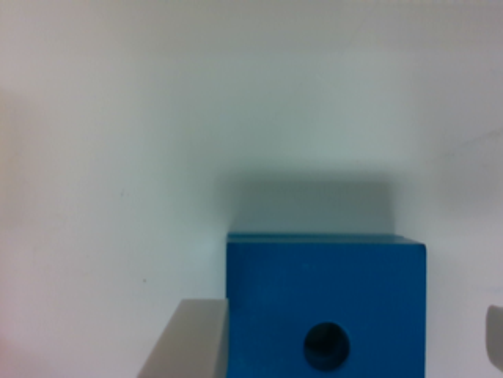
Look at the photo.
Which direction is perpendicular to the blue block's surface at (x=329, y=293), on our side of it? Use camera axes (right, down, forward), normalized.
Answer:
[0.05, 0.01, -1.00]
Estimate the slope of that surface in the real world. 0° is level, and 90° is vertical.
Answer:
0°.
